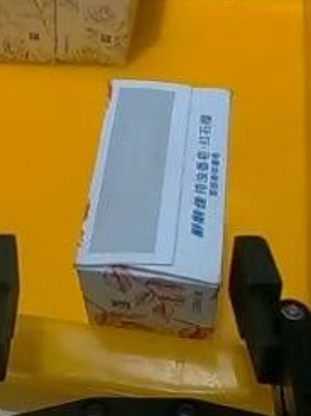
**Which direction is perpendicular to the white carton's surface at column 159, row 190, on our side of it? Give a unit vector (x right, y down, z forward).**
(-0.01, -0.50, -0.86)

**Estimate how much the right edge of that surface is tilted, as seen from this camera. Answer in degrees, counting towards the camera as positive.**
0

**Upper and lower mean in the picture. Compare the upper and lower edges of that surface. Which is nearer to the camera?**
lower

